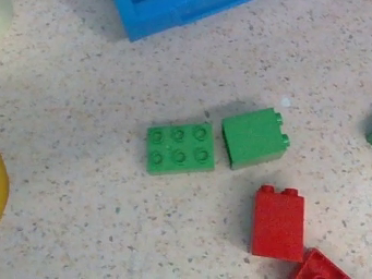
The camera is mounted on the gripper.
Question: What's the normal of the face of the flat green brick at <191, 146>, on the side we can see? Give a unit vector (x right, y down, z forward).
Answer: x=-0.08, y=-0.18, z=-0.98

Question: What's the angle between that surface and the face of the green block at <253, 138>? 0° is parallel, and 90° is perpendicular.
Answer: 1°

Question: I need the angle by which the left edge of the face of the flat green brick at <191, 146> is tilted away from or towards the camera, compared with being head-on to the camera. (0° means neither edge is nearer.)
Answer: away by 4°

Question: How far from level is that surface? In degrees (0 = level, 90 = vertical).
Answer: 1°

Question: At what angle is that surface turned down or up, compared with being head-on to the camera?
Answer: up by 10°

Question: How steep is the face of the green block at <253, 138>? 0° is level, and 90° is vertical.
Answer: 0°

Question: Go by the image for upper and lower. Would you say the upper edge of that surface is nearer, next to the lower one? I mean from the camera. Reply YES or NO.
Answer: NO

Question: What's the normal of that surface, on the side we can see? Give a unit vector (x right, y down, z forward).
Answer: x=-0.07, y=-0.20, z=-0.98

